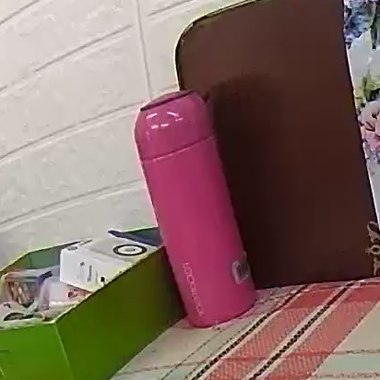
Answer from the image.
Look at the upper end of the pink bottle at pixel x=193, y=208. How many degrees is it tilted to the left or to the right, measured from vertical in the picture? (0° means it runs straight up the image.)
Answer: 15 degrees left.
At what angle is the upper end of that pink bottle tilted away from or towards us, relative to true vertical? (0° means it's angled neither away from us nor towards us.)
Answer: 0 degrees.
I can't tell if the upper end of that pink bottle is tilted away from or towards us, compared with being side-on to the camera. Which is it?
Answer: Towards.
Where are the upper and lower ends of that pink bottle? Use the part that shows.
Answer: x=166, y=95 and x=226, y=320
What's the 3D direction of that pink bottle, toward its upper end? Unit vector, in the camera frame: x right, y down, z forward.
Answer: x=-0.30, y=-0.94, z=-0.17
